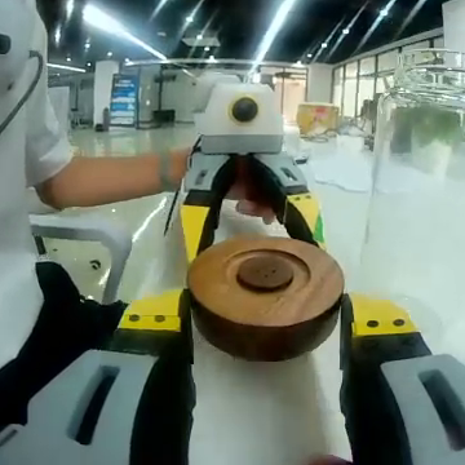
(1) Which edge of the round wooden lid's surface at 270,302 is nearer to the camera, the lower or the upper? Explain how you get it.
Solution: Normal (right, down, forward): x=-0.02, y=-0.82, z=-0.57
Result: lower
